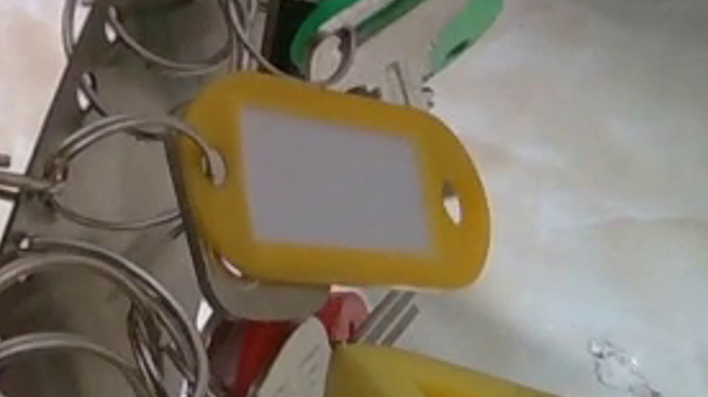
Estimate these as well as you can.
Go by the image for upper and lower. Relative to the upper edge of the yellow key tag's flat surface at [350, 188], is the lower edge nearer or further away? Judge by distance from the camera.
nearer
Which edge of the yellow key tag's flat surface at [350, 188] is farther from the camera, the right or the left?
right
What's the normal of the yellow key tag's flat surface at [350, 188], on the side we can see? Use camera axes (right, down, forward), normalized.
[0.74, -0.26, -0.61]
